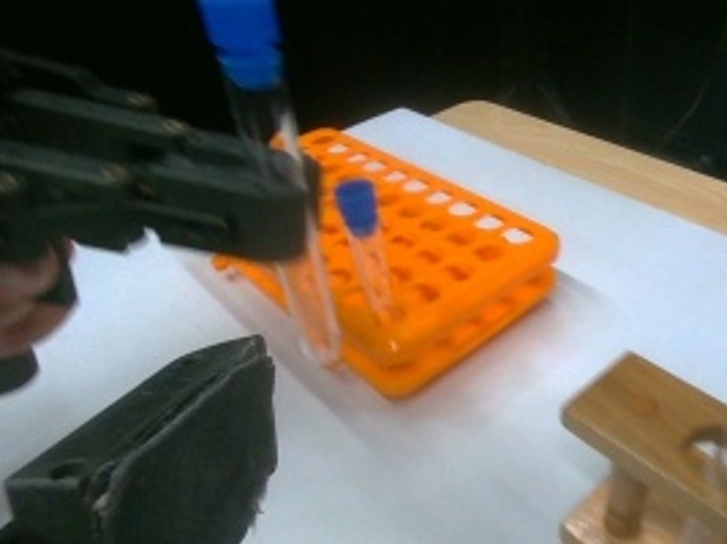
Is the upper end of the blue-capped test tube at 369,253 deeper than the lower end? No.
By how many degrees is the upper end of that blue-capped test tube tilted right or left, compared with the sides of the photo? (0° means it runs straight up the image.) Left by 14°.
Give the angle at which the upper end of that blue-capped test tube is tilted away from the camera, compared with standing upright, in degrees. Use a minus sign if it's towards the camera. -4
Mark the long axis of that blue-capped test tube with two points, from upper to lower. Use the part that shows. 351,180 and 387,324
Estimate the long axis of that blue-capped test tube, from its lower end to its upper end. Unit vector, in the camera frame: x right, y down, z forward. [-0.19, -0.76, -0.62]
